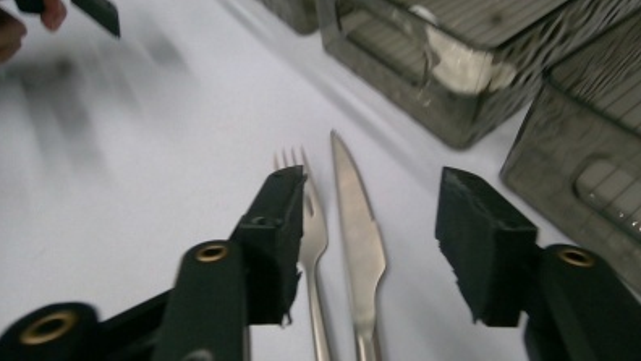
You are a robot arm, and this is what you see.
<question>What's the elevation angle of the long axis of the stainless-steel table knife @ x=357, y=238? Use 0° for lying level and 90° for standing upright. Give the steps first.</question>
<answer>Ends: upper x=343, y=130; lower x=374, y=360
Axis, lower to upper (right, down, forward): x=-0.07, y=-0.83, z=0.56
Up: x=-0.14, y=-0.54, z=-0.83
Result: 0 deg.</answer>
